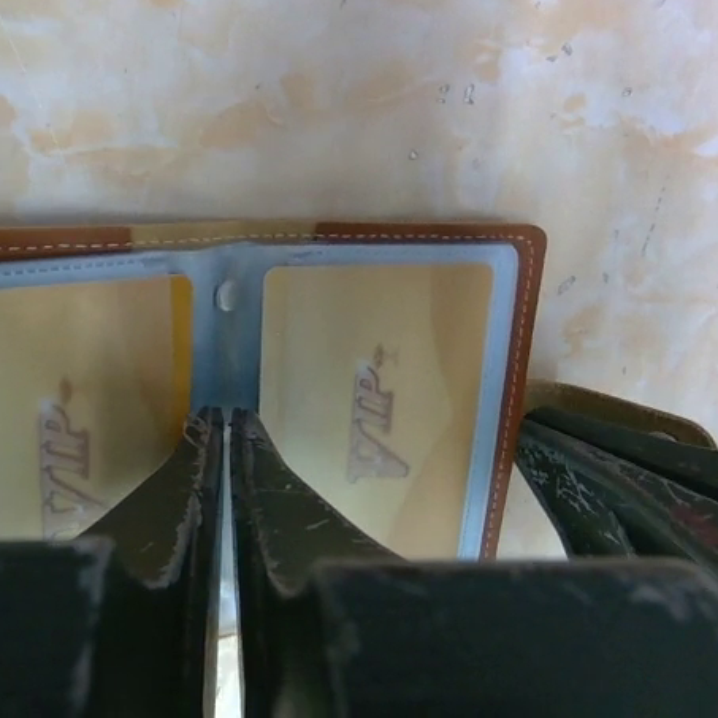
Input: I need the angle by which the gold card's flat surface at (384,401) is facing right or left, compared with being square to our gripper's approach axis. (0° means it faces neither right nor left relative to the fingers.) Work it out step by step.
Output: Normal (right, down, forward): [0.42, 0.28, -0.86]
Fingers: [-0.12, -0.78, 0.61]
Result: 18 degrees right
